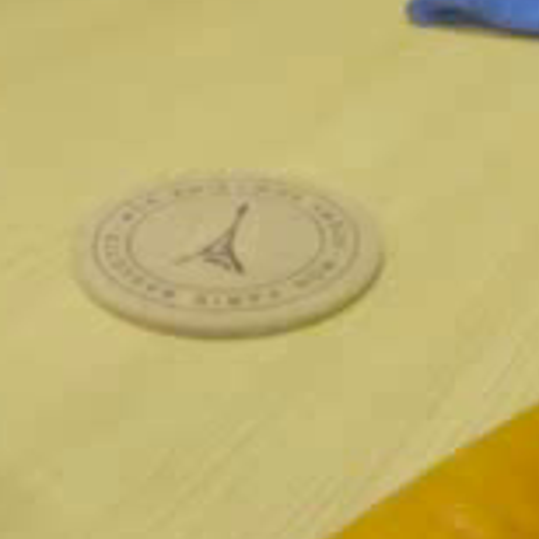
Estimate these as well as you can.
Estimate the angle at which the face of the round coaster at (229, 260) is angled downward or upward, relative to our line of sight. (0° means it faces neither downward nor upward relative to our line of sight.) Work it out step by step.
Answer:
Normal (right, down, forward): x=-0.09, y=-0.81, z=-0.57
Result: 55° upward
